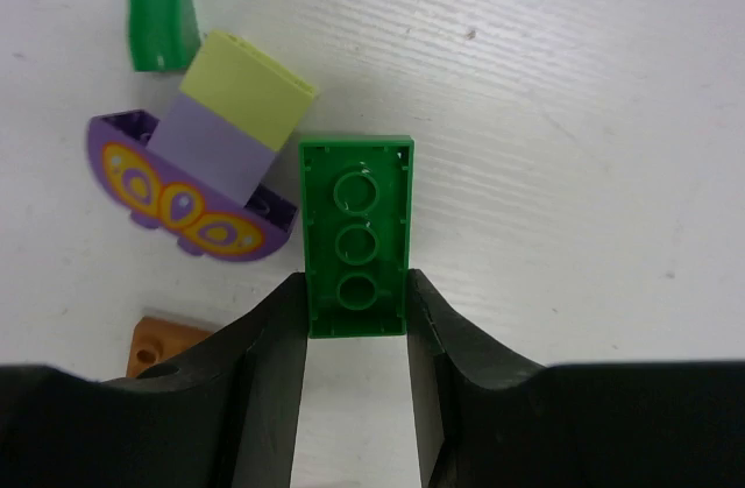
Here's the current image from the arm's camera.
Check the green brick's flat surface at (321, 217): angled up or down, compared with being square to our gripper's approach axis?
Up
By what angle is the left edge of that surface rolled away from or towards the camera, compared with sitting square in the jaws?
Towards by 8°
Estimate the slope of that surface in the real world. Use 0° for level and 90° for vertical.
5°
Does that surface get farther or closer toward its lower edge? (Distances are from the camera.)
Farther
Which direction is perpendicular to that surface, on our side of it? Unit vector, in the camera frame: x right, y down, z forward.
[0.13, 0.35, -0.93]
